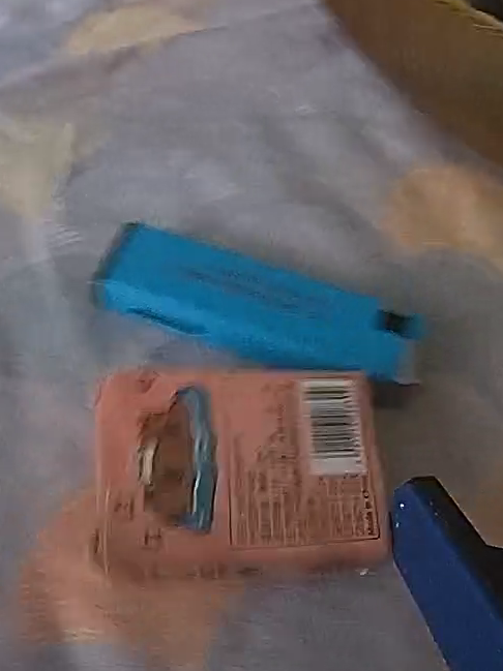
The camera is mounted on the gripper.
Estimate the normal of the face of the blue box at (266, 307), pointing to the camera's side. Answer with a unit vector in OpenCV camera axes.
[0.13, -0.55, -0.83]
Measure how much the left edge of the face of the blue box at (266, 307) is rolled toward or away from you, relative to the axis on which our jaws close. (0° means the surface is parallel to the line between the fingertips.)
1° away from me
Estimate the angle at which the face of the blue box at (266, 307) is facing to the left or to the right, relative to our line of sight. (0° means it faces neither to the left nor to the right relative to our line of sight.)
10° to the right
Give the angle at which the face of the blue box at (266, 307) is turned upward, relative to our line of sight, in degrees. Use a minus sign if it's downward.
36
